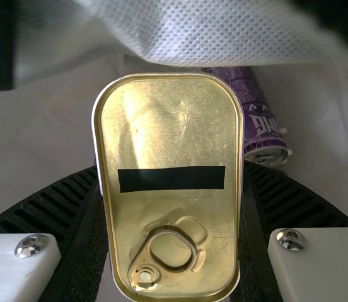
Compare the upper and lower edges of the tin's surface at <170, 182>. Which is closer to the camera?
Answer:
upper
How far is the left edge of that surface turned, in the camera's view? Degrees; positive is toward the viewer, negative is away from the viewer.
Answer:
-4
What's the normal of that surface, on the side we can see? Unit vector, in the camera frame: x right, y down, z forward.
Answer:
(-0.05, 0.16, -0.99)
